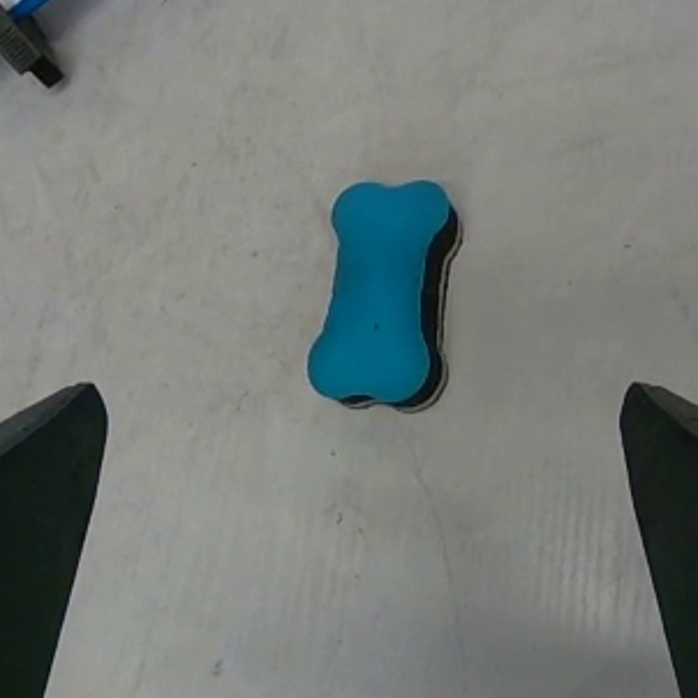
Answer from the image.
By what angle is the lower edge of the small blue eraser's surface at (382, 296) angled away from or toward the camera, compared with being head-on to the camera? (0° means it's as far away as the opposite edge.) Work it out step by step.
Normal (right, down, forward): x=-0.30, y=-0.28, z=-0.91
Result: 20 degrees toward the camera

